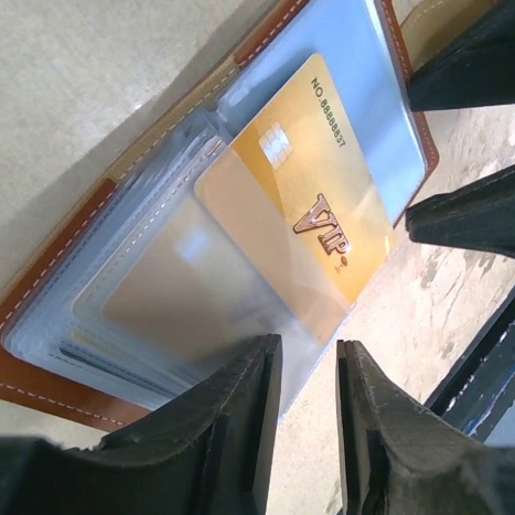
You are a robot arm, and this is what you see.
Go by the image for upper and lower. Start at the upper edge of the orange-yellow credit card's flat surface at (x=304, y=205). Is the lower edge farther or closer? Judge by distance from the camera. farther
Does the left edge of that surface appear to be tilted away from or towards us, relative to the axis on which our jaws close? towards
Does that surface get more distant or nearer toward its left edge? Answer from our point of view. nearer
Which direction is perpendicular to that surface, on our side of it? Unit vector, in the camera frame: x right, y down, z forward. (0.62, 0.31, -0.72)
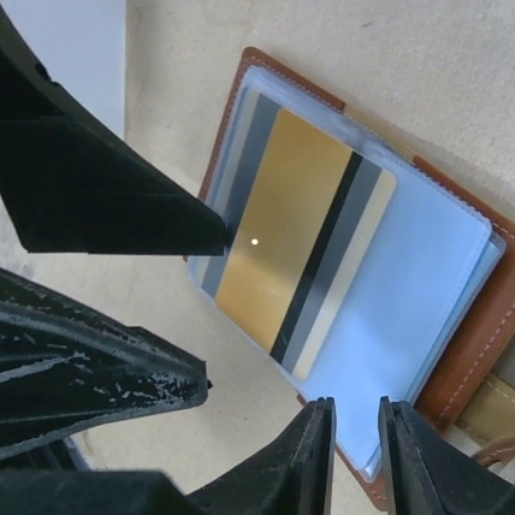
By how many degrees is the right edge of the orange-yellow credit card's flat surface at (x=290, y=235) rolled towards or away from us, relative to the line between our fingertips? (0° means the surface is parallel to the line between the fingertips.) 39° towards
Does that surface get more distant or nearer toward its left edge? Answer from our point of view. more distant
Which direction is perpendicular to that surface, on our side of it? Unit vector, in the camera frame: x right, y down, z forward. (-0.77, 0.05, -0.64)
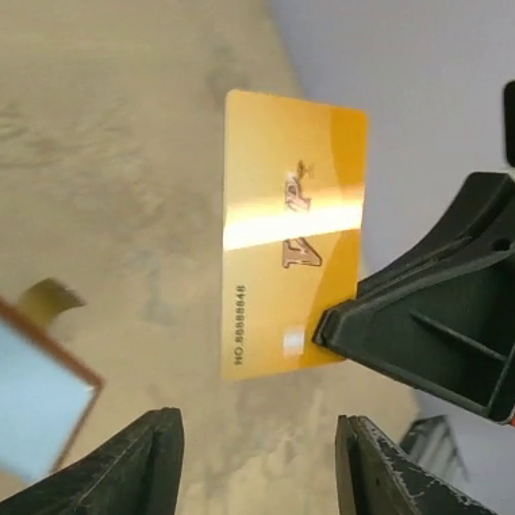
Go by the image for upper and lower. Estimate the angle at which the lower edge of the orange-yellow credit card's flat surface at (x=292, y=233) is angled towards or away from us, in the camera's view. 7° away
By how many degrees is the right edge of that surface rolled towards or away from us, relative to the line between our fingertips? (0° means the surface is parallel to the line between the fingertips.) 33° away
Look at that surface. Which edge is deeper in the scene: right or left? right
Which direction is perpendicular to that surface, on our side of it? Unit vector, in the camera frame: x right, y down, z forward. (0.51, 0.13, -0.85)
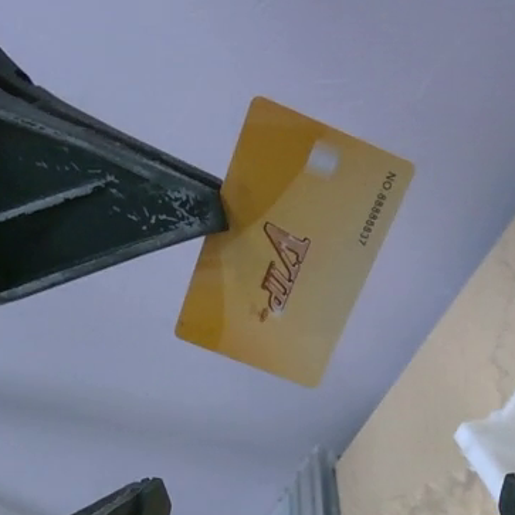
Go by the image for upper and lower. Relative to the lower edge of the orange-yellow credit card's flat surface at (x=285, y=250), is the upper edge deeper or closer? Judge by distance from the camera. closer
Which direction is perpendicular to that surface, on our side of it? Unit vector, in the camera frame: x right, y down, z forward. (-0.15, 0.23, -0.96)
